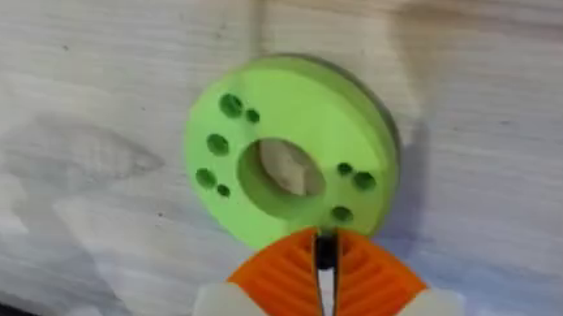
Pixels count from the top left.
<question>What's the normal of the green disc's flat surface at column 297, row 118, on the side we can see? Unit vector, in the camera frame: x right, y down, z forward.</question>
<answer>[-0.36, 0.45, -0.82]</answer>
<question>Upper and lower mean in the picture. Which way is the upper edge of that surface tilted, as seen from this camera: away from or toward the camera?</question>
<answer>Toward the camera</answer>
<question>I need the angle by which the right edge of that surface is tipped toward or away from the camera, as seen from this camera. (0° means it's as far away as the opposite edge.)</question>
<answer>21° toward the camera</answer>
